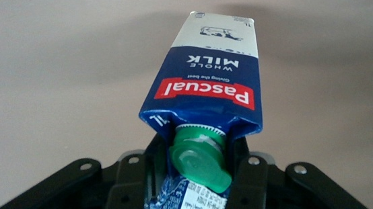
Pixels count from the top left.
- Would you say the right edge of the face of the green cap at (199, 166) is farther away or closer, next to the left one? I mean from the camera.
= Closer
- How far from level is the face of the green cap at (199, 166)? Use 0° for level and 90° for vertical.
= 14°
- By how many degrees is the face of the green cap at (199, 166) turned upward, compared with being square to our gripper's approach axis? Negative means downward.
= -17
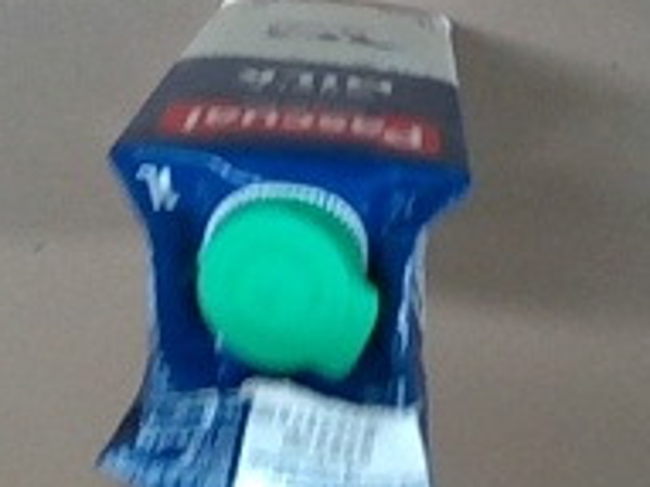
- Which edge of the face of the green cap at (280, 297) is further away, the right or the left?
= The left edge
